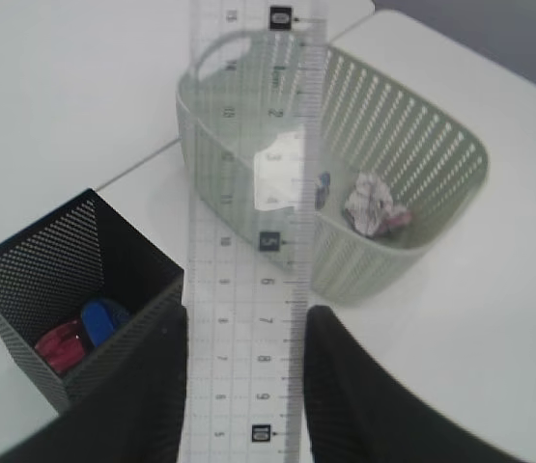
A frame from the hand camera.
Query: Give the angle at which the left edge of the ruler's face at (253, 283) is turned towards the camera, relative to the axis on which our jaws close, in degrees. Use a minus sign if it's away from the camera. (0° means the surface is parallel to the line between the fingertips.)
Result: 2
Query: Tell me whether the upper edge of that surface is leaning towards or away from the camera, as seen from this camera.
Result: towards
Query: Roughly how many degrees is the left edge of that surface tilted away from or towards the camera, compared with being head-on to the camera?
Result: towards by 4 deg
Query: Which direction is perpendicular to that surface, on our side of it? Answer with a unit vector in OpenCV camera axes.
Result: [0.10, 0.20, -0.97]
